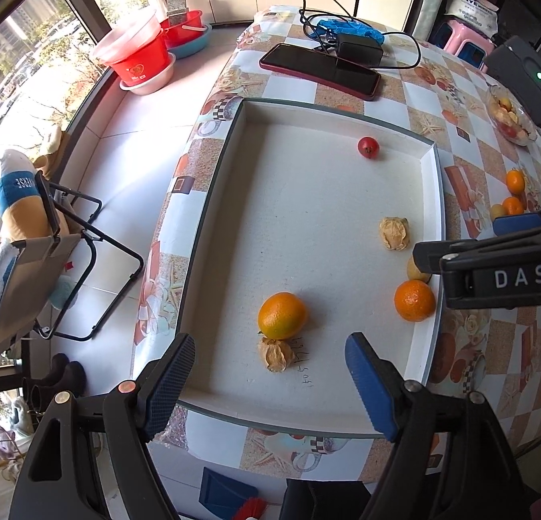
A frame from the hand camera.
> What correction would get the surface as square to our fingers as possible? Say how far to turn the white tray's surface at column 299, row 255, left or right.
turn it 3 degrees right
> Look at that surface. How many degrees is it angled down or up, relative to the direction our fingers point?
23 degrees up
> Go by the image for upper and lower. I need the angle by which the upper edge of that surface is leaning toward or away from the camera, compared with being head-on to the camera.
12 degrees away
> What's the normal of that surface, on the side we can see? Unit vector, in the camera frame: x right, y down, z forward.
[-0.03, -0.19, -0.98]
